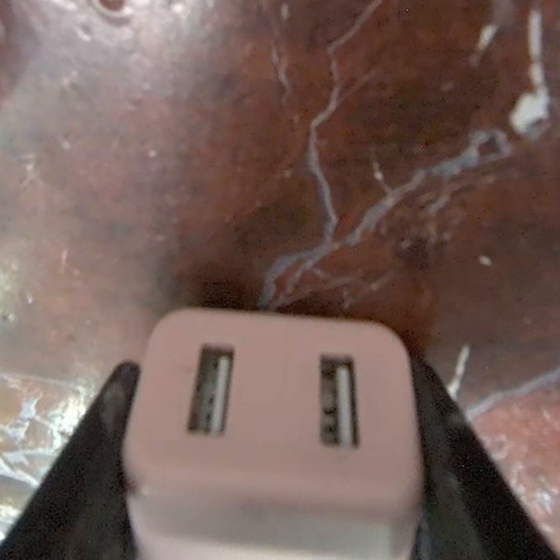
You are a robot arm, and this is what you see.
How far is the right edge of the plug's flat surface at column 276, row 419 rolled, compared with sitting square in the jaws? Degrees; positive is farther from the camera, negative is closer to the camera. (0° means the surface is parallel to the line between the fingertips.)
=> 0
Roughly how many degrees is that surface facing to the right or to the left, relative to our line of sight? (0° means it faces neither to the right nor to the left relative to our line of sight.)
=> 2 degrees right
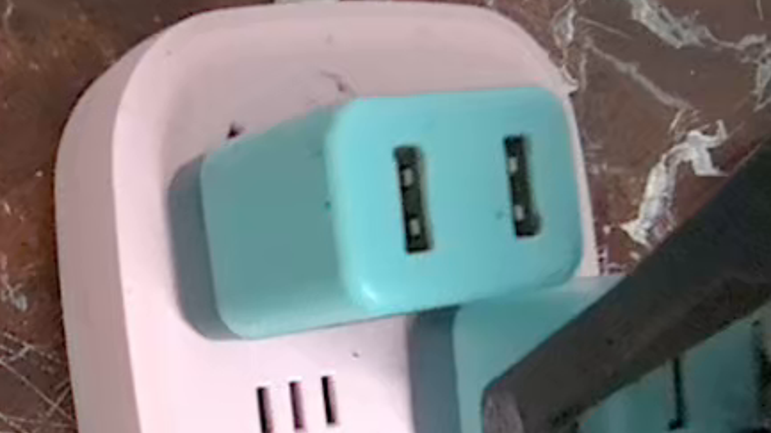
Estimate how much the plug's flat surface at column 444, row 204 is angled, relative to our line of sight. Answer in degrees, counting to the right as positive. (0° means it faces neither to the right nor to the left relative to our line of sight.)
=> 41
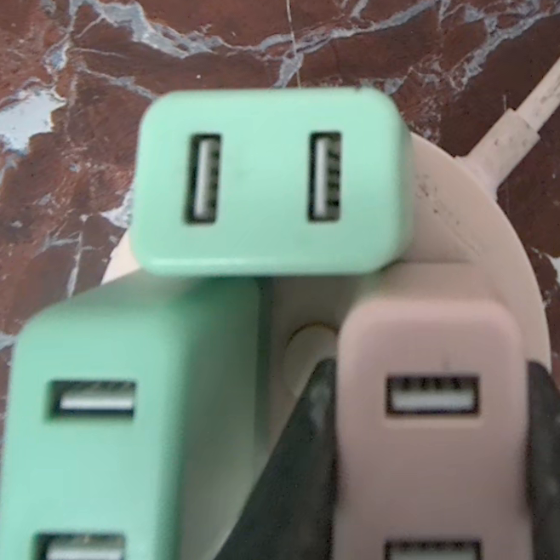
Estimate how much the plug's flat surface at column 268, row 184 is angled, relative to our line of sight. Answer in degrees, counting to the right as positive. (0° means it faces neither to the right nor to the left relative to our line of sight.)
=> -15
